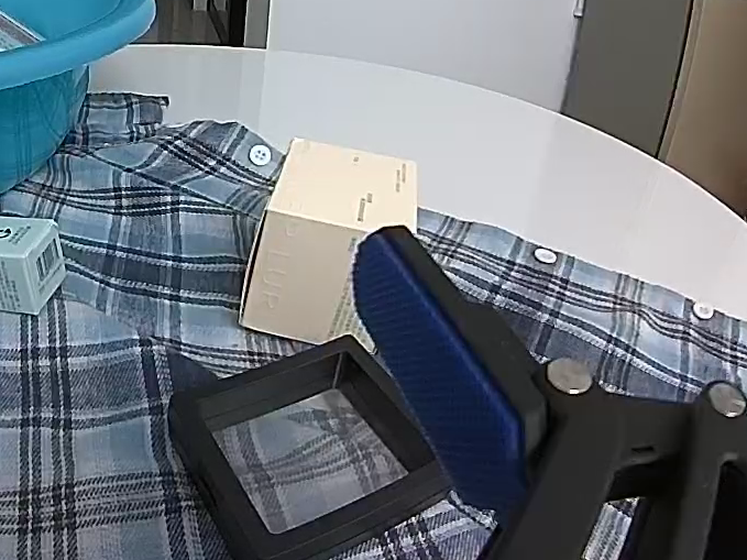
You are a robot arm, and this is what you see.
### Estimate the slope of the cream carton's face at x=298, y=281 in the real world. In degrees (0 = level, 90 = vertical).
88°

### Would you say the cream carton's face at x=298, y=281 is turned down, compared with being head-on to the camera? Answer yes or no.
yes

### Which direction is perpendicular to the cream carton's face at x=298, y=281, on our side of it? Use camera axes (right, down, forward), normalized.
[-0.07, 0.61, -0.79]

